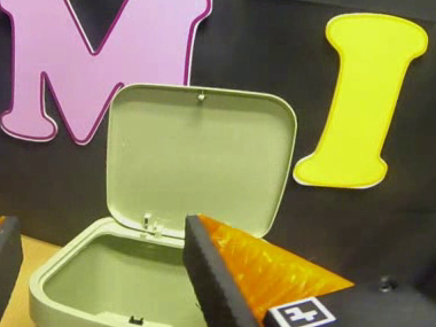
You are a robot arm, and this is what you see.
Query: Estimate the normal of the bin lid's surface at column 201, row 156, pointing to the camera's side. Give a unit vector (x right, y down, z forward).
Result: [-0.14, 0.35, -0.93]
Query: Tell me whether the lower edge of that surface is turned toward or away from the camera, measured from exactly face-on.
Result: away from the camera
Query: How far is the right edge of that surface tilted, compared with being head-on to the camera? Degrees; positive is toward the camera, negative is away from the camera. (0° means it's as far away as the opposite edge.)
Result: 11
